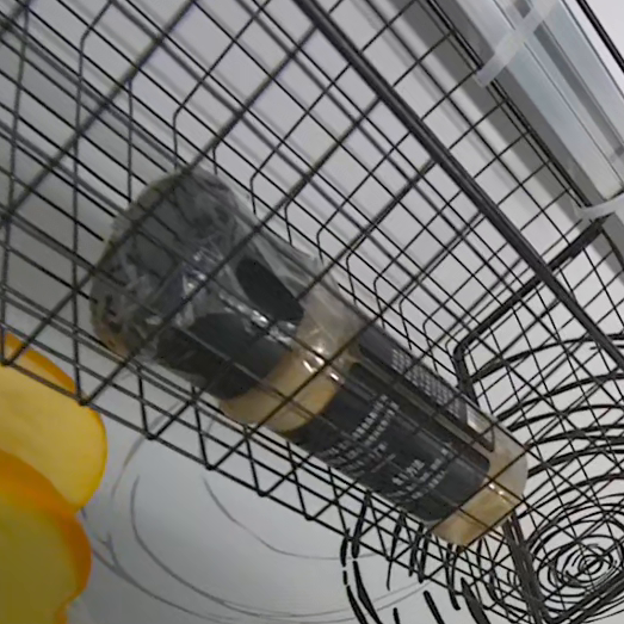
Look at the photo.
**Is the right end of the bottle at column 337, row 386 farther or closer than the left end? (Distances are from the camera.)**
farther

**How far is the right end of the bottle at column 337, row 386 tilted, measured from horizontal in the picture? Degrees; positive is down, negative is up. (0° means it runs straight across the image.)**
36

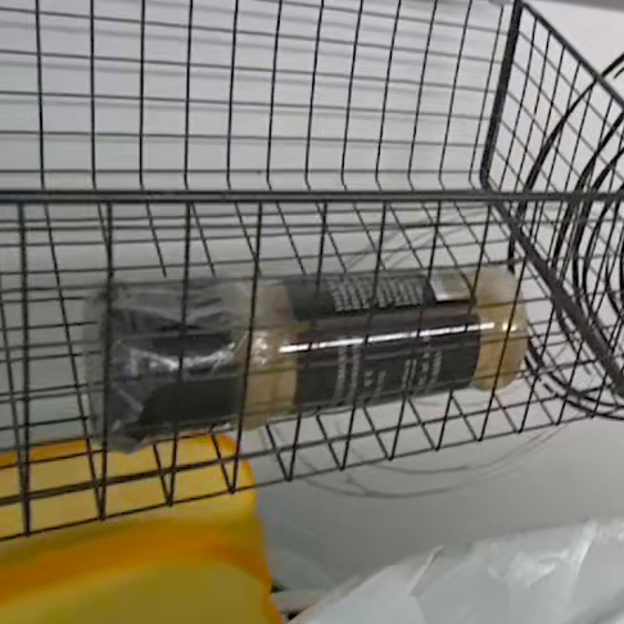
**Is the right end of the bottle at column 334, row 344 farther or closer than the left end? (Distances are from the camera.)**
farther

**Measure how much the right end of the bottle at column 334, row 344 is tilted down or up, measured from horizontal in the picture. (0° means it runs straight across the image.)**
6 deg up

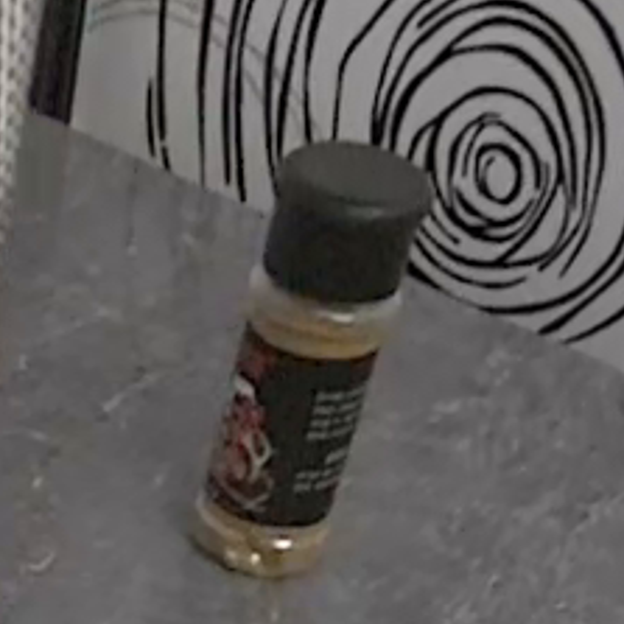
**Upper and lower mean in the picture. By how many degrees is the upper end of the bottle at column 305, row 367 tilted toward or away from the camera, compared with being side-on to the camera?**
27 deg toward the camera

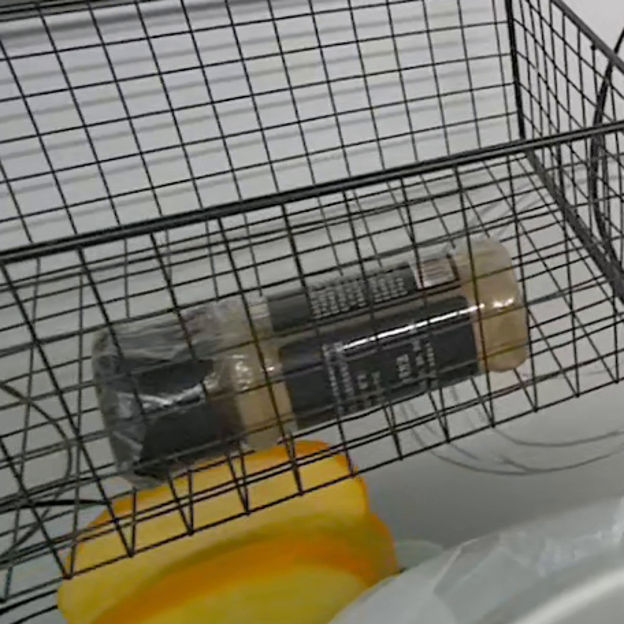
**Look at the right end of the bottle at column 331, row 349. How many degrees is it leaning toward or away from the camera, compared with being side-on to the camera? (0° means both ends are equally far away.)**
2 deg away from the camera

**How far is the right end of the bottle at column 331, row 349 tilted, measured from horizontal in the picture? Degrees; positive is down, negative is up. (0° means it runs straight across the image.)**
-15

